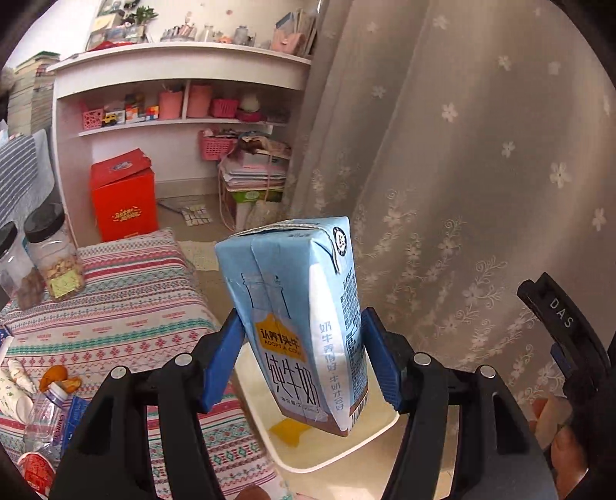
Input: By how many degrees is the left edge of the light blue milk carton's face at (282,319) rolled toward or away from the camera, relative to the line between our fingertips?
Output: Away by 28 degrees
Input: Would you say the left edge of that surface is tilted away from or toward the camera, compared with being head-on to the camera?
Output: Away
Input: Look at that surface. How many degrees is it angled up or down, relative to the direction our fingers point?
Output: Down by 4 degrees
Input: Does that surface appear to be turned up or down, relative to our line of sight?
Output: Down
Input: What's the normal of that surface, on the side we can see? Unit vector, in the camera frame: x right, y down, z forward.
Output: (-0.45, 0.27, -0.85)
